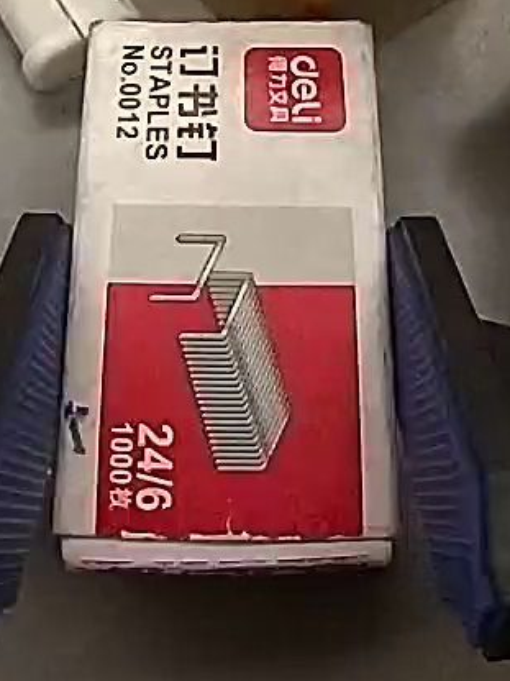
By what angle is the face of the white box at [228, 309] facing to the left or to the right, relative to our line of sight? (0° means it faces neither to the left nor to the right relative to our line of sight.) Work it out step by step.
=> Normal (right, down, forward): x=0.05, y=-0.26, z=-0.96
Result: 2 degrees to the right
